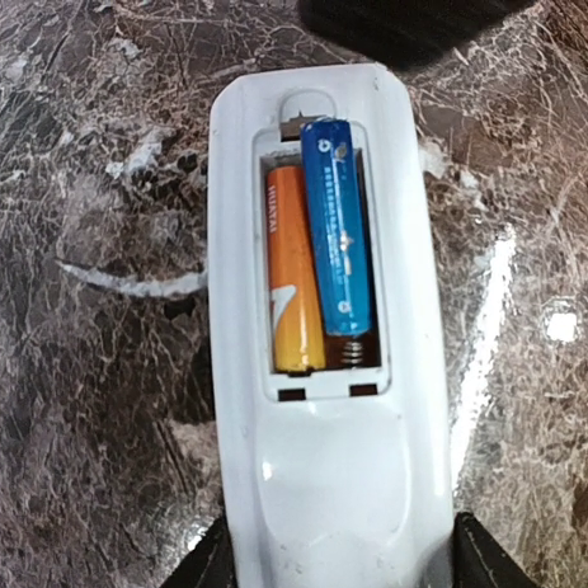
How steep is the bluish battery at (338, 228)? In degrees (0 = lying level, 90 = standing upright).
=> 8°
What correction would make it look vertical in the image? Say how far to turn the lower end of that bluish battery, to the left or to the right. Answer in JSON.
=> {"turn": "left", "degrees": 7}
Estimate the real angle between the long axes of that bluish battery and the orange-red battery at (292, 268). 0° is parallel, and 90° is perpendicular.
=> 7°
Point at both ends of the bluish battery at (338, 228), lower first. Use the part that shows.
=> (351, 337) and (324, 118)
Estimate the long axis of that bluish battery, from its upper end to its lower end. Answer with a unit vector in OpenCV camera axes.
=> [0.12, 0.99, -0.05]
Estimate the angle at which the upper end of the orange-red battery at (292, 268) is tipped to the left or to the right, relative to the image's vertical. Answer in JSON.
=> {"direction": "left", "degrees": 5}
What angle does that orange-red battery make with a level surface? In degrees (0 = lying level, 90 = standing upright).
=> 1°
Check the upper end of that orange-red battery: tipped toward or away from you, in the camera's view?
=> away
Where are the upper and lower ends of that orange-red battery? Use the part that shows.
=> (285, 165) and (301, 372)
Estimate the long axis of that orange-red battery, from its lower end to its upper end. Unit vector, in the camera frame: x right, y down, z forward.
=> [-0.08, -0.98, 0.17]
